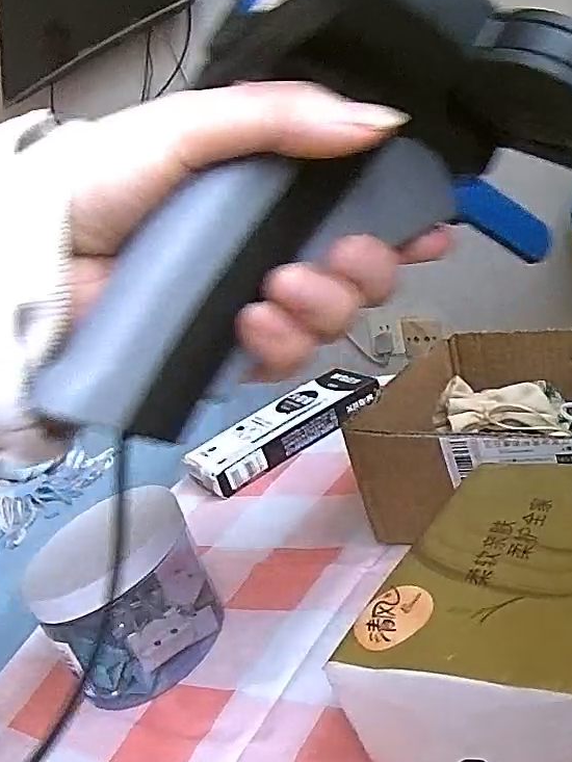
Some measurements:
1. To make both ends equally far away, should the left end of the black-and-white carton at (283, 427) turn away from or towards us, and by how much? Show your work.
Ends: left (195, 487); right (374, 372)
Axis, right to left (right, down, forward): (-0.80, 0.42, -0.42)
Result: turn it away from us by 23°
